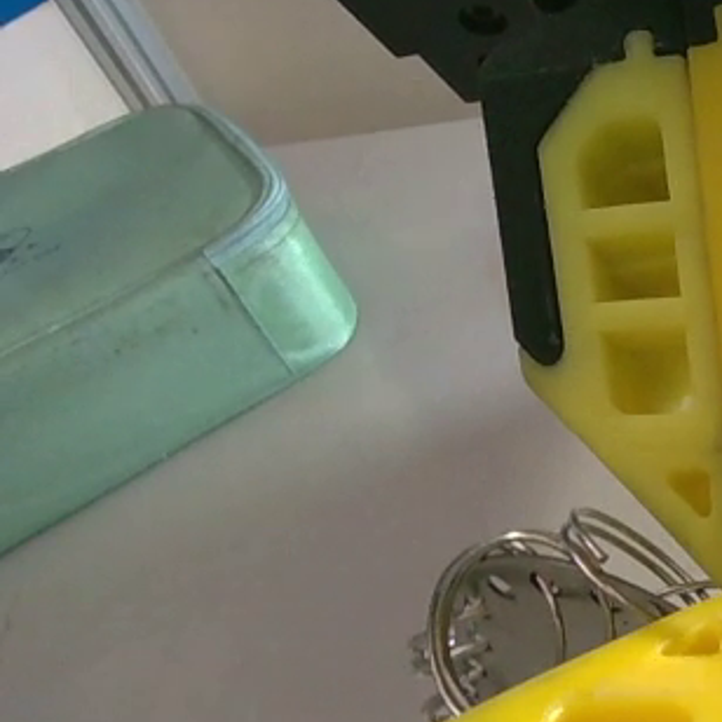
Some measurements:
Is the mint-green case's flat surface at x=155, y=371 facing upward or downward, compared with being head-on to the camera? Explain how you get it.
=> Normal (right, down, forward): x=0.33, y=0.39, z=-0.86
Result: downward
